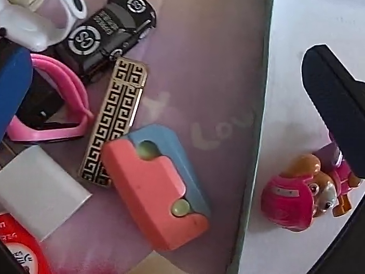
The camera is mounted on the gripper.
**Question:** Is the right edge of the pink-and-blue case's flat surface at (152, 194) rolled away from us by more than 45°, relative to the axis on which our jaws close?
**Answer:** no

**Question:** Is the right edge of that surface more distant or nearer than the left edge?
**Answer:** more distant

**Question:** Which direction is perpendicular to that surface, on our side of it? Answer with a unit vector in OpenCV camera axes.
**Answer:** [0.42, -0.09, -0.90]

